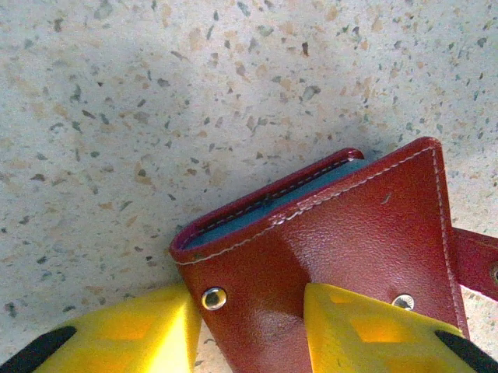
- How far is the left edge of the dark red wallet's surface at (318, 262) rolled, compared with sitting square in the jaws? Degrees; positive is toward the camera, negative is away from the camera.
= 17
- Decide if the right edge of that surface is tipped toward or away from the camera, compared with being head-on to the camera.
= away
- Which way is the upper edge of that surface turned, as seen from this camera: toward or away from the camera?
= toward
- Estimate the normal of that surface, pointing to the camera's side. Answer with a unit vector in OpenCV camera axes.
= (0.28, 0.25, -0.93)
